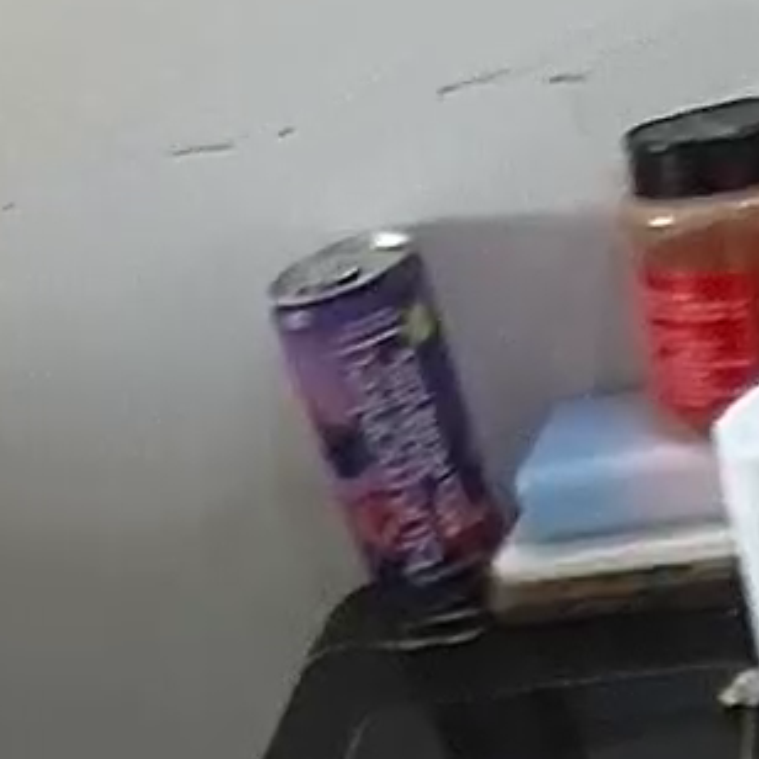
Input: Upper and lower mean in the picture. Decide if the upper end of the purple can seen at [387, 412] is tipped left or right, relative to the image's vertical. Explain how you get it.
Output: Ends: upper [333, 242]; lower [445, 581]
Result: left
